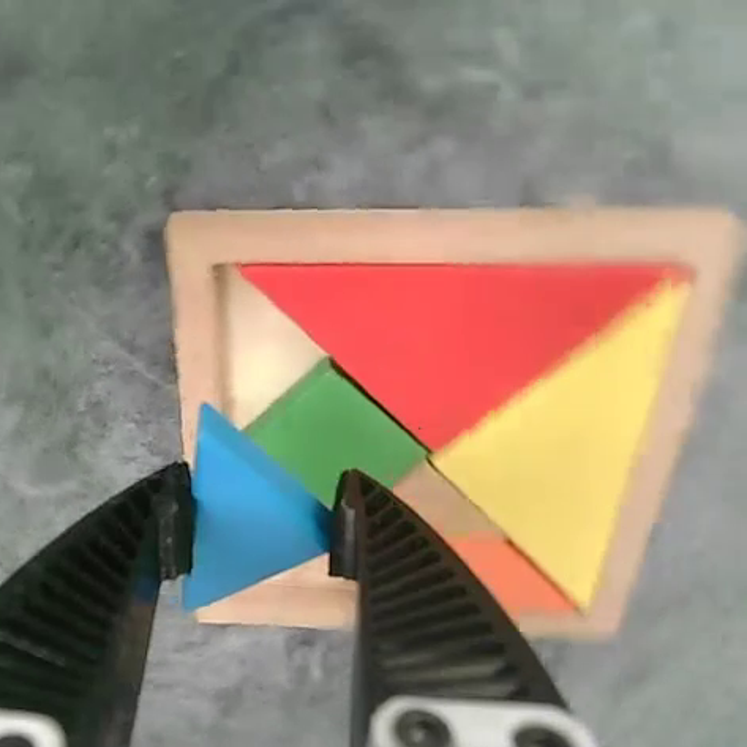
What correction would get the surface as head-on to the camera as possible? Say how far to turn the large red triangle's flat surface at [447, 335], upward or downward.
Turn it upward by 24°.
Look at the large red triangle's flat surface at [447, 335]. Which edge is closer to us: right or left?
The left edge.
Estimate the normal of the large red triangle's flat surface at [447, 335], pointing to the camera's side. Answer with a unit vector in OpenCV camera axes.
(0.12, 0.44, -0.89)
